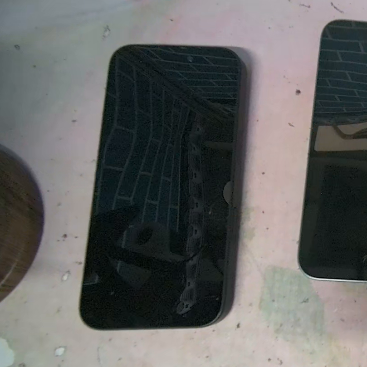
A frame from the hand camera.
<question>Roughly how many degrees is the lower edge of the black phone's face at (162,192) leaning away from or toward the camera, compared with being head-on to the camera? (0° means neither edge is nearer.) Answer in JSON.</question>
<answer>{"direction": "toward", "degrees": 15}</answer>
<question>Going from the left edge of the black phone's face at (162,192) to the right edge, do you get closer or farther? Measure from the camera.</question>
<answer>closer</answer>
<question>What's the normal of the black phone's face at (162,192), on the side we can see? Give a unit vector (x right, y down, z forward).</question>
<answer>x=-0.55, y=-0.24, z=-0.80</answer>
